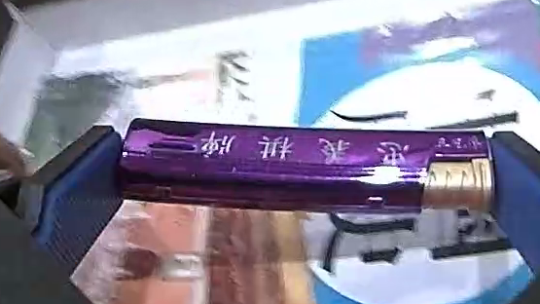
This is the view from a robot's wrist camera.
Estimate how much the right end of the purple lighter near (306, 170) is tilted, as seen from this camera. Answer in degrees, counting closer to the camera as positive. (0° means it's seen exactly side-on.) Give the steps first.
Ends: right (493, 173); left (119, 158)
Axis, left to right (right, down, forward): x=1.00, y=0.05, z=-0.07
Result: 1
